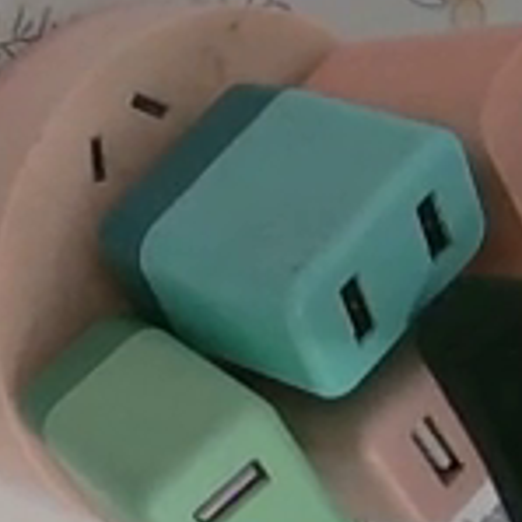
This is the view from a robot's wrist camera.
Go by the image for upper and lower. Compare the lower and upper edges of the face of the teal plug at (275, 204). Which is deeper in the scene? upper
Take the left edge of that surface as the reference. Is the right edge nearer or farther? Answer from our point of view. nearer
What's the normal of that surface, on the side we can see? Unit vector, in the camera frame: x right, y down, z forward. [-0.42, -0.66, -0.62]
